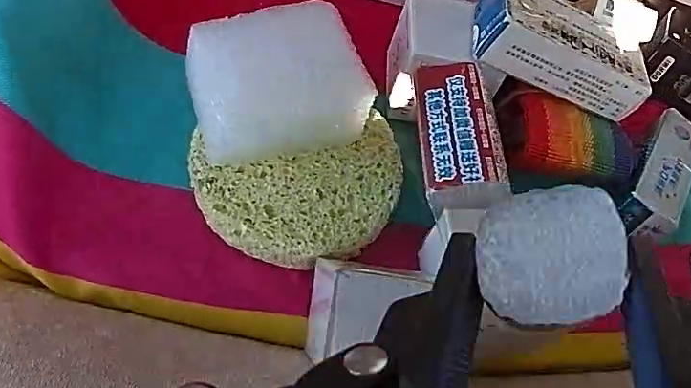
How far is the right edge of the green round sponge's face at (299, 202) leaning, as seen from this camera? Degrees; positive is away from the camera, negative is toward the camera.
7
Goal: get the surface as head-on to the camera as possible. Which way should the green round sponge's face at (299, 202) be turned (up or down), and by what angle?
Turn it down by 32°
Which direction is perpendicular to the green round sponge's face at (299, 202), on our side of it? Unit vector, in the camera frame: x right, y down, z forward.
[0.16, -0.55, -0.82]
